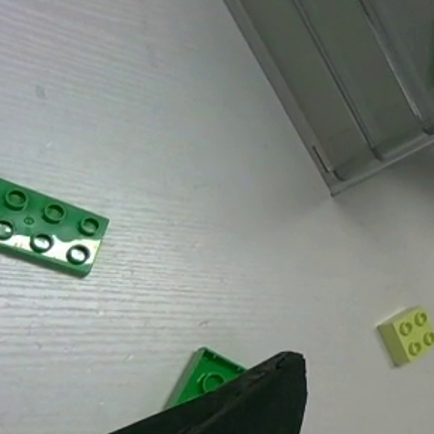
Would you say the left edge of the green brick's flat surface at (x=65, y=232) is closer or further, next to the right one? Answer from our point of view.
Closer.
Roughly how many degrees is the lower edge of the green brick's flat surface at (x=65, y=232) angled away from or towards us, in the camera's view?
7 degrees towards.
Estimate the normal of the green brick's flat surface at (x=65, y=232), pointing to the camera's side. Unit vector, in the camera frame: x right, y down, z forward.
x=0.38, y=-0.15, z=-0.92
